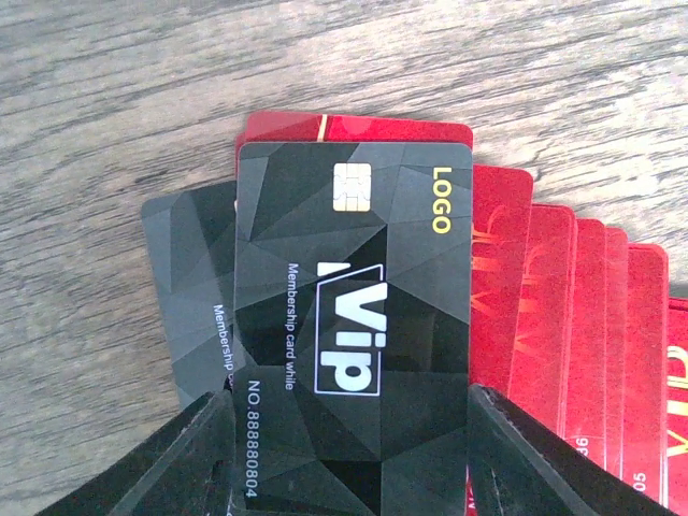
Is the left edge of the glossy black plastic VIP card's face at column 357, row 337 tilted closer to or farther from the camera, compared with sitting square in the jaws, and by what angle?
0°

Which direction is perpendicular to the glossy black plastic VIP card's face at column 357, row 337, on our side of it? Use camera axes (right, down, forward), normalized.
[-0.02, -0.06, -1.00]

